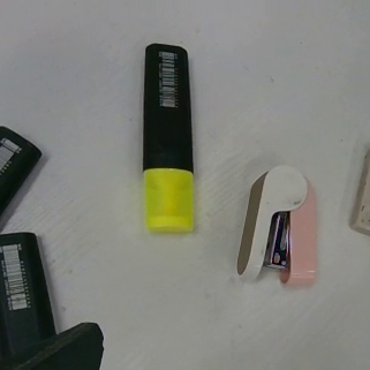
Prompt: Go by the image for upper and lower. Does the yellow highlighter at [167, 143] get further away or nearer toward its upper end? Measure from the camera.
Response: Further away.

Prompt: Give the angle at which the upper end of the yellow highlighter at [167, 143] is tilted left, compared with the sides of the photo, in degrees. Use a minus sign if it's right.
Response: -1

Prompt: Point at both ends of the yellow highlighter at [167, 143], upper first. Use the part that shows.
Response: [168, 45] and [167, 232]

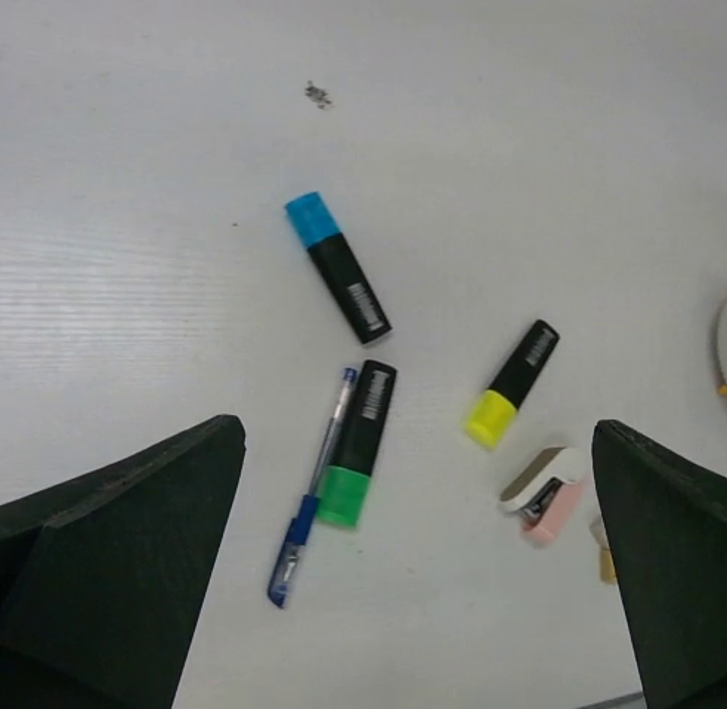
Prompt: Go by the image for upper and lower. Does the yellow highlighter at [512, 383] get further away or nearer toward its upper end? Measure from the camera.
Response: Further away.

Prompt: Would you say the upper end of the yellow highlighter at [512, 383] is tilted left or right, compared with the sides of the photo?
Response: Right.

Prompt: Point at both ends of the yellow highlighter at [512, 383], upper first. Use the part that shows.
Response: [550, 324] and [475, 440]

